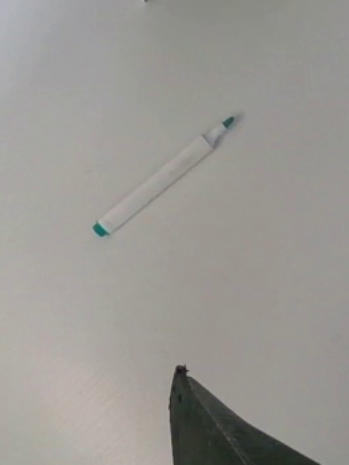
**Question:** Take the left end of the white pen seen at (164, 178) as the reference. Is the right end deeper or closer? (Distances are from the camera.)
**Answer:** Closer.

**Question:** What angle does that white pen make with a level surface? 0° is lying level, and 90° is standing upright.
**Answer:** 1°.

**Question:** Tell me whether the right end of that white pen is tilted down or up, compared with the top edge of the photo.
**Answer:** Up.

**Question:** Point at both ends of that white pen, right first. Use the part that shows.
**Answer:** (235, 118) and (98, 234)

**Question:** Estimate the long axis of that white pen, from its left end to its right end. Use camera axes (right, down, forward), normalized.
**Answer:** [0.77, -0.60, -0.22]

